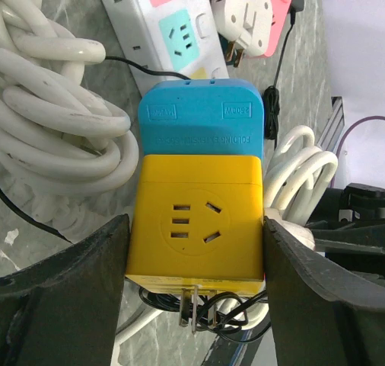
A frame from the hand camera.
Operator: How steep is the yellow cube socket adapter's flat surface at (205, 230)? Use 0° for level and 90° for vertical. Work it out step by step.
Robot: Normal (right, down, forward): [-0.06, -0.40, -0.91]
Up: [0.79, 0.10, -0.60]
Result: 62°.
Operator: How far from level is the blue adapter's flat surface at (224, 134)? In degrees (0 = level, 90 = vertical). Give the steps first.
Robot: Normal (right, down, forward): [-0.09, 0.21, -0.97]
Up: [0.79, 0.10, -0.60]
Result: 58°.
